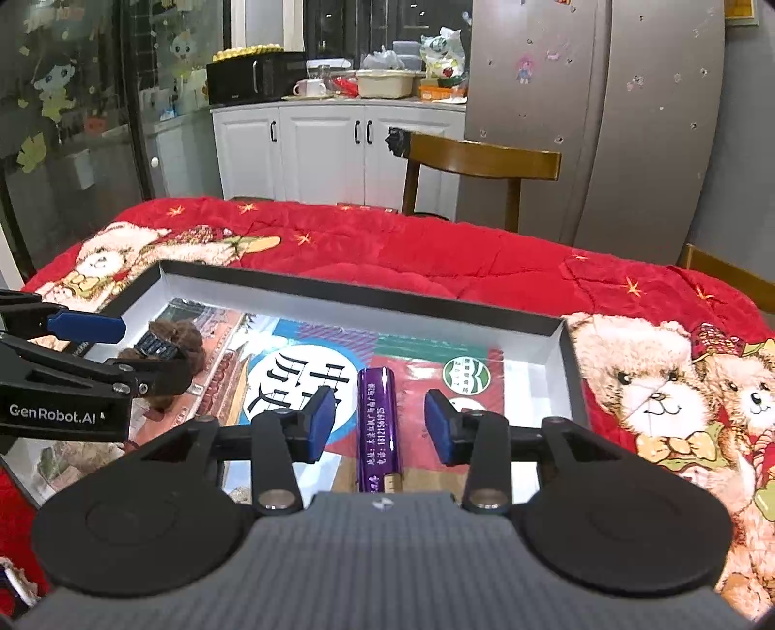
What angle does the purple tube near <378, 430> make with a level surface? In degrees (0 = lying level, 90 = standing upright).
0 degrees
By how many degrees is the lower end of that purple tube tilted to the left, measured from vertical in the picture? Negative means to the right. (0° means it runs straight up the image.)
-3
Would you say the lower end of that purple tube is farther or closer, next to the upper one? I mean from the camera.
closer
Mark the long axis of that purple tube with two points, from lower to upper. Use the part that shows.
<381, 492> and <375, 367>
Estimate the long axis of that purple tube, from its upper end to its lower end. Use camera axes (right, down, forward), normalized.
[0.06, 0.64, -0.77]
